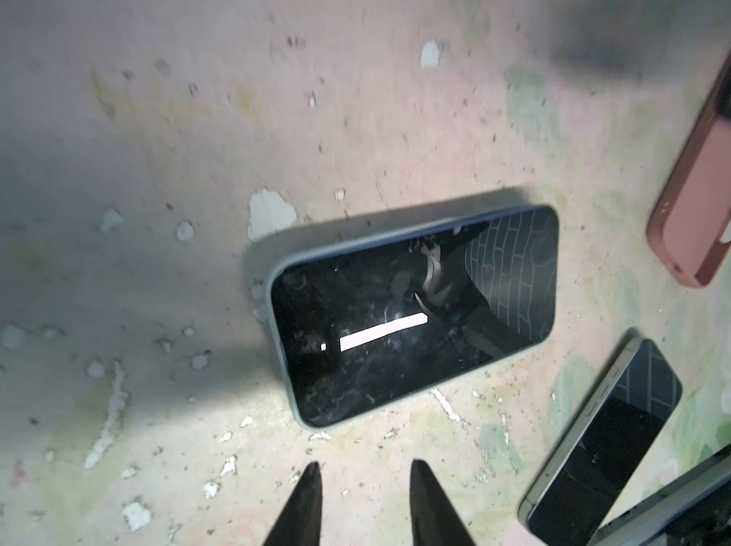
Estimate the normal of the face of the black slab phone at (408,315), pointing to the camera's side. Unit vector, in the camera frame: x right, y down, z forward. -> [0.35, 0.10, -0.93]
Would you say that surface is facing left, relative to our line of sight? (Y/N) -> N
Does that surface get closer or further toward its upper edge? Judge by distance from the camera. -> Closer.
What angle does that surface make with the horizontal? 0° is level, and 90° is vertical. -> 2°.
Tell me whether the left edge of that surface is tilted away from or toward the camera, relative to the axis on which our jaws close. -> Toward the camera.
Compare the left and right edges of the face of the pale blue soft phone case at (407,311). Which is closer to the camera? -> The left edge.
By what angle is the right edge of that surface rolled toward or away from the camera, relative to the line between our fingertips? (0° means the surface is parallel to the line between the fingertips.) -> Away from the camera by 20°.
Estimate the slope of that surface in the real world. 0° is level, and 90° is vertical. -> 2°.
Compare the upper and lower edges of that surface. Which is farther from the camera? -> The lower edge.
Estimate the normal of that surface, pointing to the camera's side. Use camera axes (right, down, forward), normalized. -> [0.35, 0.10, -0.93]
